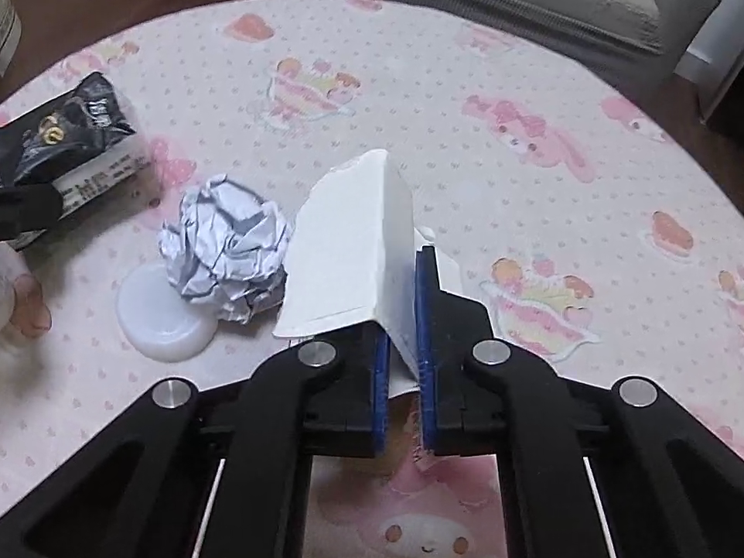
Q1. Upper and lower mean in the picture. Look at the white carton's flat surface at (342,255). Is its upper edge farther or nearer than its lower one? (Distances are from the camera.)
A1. farther

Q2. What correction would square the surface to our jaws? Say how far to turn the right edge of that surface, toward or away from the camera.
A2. turn it away from the camera by 29 degrees

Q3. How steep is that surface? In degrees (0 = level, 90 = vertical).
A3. 41 degrees

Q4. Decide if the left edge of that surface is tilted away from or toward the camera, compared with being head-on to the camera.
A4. away from the camera

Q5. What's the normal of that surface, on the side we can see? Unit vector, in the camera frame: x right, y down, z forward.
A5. (-0.51, -0.60, -0.61)

